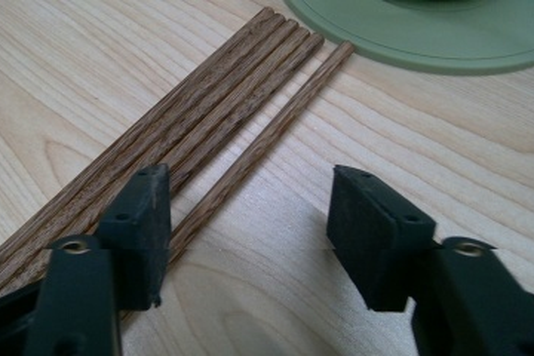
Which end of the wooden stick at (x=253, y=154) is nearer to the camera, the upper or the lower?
lower

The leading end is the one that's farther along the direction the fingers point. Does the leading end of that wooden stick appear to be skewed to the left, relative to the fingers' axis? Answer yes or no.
no

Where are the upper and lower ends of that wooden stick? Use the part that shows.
(x=350, y=43) and (x=163, y=256)

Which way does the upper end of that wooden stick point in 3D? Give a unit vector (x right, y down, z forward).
(0.56, -0.69, 0.45)

